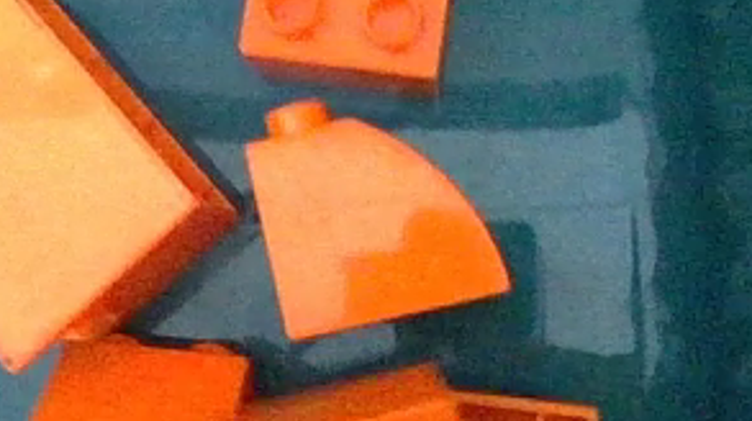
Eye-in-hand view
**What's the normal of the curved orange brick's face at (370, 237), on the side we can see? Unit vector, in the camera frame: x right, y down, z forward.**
[-0.04, -0.11, -0.99]

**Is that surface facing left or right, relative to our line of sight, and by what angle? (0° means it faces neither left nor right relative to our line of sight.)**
left by 2°

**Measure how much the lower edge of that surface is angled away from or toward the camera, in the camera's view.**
toward the camera by 5°

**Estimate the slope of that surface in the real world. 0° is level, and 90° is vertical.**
3°

